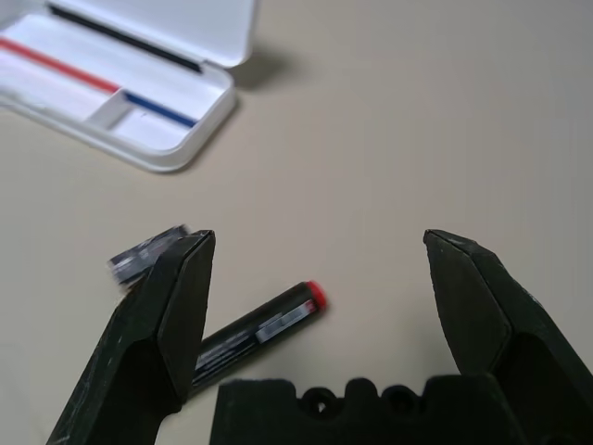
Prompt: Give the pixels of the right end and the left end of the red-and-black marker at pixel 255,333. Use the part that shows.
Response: 321,289 and 181,380

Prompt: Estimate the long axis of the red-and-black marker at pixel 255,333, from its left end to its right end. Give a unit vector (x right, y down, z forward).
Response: x=0.82, y=-0.46, z=0.33

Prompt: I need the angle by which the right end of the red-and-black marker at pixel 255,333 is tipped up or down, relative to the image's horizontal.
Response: 33 degrees up

